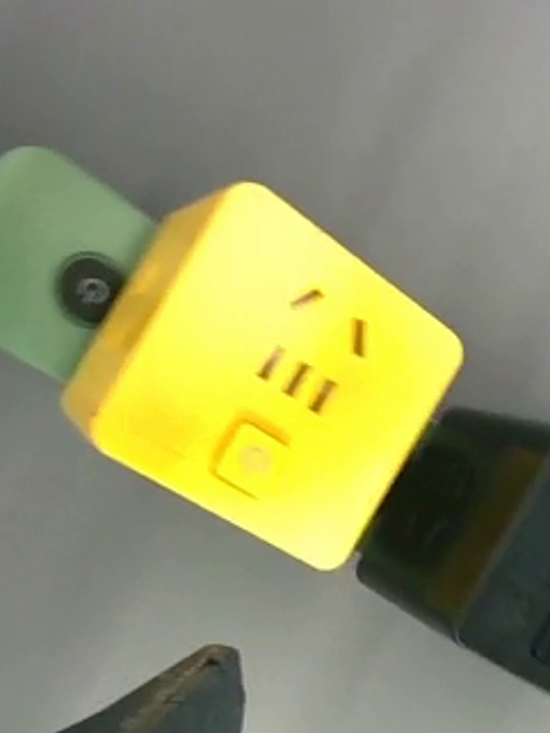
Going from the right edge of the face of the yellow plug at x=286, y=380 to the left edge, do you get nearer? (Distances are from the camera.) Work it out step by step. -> Normal (right, down, forward): (0.30, 0.05, -0.95)
Result: yep
